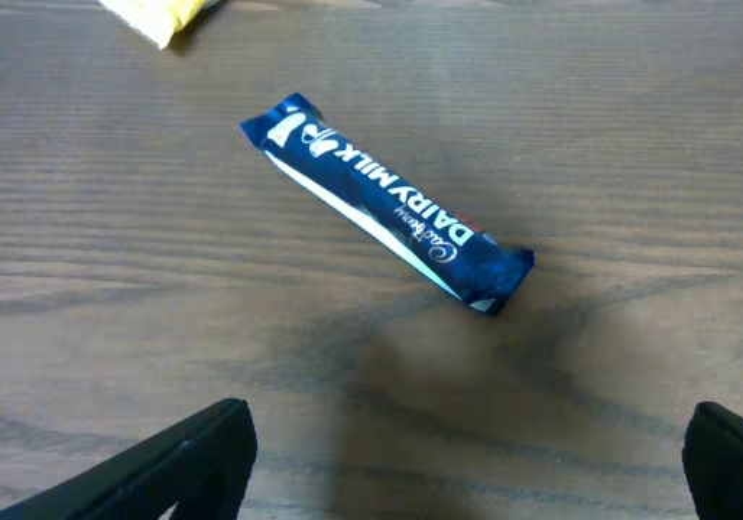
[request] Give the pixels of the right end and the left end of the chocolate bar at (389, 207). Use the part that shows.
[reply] (510, 297) and (253, 107)
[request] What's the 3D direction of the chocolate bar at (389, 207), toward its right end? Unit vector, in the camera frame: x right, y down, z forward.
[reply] x=0.72, y=0.57, z=-0.39
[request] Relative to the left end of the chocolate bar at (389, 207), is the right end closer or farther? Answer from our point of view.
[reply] closer
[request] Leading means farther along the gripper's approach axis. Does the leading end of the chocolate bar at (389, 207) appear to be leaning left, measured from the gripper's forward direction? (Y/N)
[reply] Y
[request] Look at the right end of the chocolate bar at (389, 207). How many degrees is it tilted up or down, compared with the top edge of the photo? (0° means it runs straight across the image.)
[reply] 36 deg down
